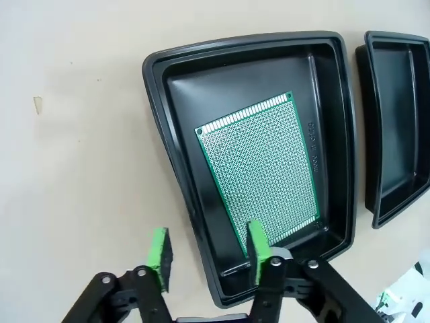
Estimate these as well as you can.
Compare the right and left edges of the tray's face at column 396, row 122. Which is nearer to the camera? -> left
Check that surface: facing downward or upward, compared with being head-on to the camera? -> down
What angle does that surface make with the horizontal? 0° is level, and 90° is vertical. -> 2 deg
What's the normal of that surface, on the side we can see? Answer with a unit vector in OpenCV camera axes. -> x=0.23, y=0.24, z=-0.94
